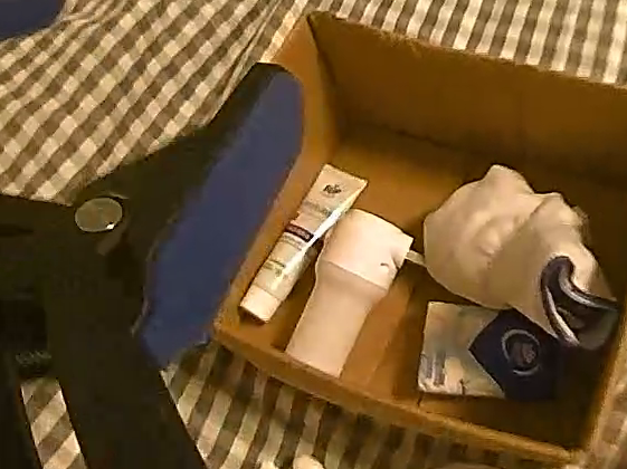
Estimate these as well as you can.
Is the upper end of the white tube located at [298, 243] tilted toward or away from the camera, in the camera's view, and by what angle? Away from the camera by 15°
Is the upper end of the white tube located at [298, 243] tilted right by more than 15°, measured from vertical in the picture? Yep
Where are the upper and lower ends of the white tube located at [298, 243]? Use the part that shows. [348, 169] and [249, 316]
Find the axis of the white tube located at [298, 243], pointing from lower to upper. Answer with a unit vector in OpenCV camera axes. (0.53, -0.80, 0.28)
